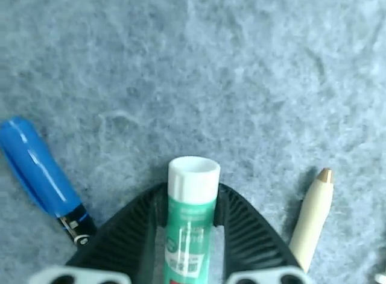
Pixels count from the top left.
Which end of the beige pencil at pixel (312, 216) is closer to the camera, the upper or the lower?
the upper end
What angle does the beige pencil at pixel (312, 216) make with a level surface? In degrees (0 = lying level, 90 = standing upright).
0 deg
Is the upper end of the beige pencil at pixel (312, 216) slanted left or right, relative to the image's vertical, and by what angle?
right by 19 deg
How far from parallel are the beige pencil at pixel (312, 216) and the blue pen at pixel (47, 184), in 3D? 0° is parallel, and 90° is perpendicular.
38 deg
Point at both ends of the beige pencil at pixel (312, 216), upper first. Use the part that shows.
(329, 168) and (295, 267)
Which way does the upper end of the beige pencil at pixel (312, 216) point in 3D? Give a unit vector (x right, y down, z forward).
x=0.19, y=-0.94, z=-0.27
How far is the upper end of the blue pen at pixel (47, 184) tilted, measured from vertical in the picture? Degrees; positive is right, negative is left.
-36
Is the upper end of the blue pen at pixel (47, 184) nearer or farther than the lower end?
nearer
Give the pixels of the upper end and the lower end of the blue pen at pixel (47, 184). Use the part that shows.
(3, 122) and (89, 241)
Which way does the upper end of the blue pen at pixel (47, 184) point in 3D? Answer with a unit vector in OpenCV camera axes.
x=-0.45, y=-0.86, z=-0.26
